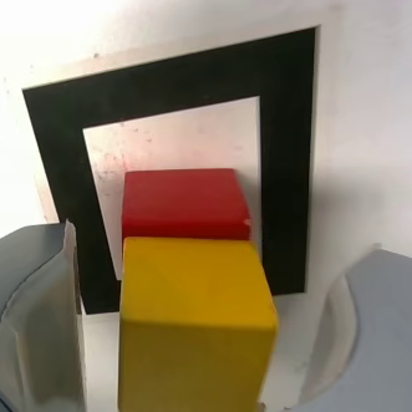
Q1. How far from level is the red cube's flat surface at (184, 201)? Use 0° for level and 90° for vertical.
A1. 90 degrees

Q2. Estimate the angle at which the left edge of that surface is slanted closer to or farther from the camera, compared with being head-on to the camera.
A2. 3 degrees closer to the camera

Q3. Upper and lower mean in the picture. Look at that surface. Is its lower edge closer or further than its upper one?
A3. Closer

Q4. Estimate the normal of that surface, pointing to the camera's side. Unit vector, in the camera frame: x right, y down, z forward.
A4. [0.04, -0.88, -0.47]

